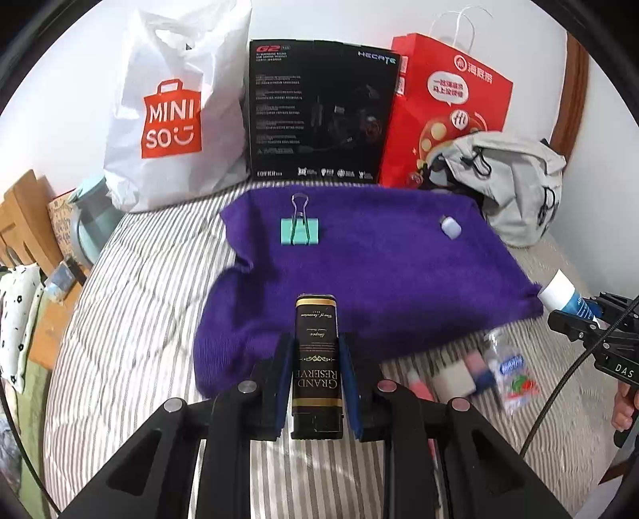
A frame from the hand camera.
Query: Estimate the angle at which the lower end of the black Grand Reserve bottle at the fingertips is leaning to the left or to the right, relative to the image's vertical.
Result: 1 degree left.
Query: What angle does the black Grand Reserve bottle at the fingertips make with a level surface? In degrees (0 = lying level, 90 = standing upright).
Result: 7 degrees.
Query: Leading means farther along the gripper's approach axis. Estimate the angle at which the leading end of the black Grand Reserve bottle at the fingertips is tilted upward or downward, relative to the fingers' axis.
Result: 41 degrees up.
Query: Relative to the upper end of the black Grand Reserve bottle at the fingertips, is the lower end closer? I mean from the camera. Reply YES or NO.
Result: YES
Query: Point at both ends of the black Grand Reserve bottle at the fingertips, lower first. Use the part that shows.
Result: column 316, row 440 and column 318, row 295
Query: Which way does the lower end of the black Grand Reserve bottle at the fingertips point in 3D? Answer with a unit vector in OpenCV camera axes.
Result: [-0.01, 0.79, -0.61]
